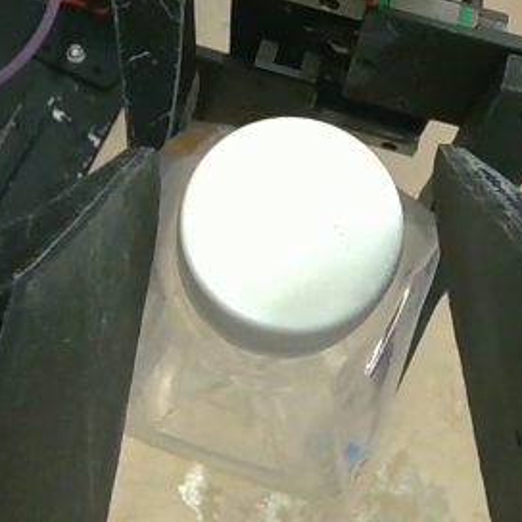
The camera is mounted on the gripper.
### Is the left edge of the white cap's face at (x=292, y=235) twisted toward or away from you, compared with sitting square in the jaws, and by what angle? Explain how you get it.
Normal (right, down, forward): (0.07, -0.20, -0.98)
Line between the fingertips: (1.00, 0.01, -0.06)
Result: 7 degrees toward.

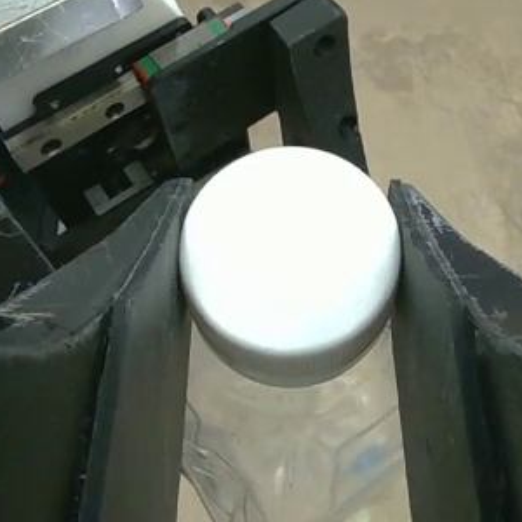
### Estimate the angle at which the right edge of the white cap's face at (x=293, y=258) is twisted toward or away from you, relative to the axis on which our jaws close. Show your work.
Normal (right, down, forward): (0.00, -0.42, -0.91)
Line between the fingertips: (1.00, 0.01, -0.06)
Result: 3 degrees away.

